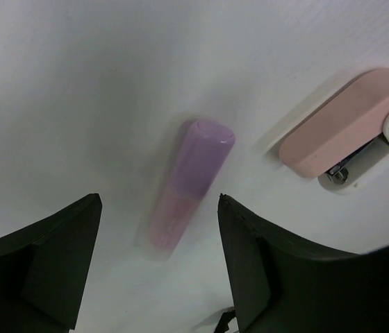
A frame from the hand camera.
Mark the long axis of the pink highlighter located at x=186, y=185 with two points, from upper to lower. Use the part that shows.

x=215, y=121 and x=156, y=251

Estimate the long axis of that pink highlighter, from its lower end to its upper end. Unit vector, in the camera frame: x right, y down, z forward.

[0.32, -0.72, -0.61]

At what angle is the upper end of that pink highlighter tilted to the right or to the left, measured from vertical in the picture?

25° to the right.

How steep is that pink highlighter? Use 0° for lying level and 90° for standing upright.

3°.

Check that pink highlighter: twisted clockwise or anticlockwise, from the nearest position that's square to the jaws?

Clockwise.

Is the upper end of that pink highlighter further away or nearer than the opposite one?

Nearer.

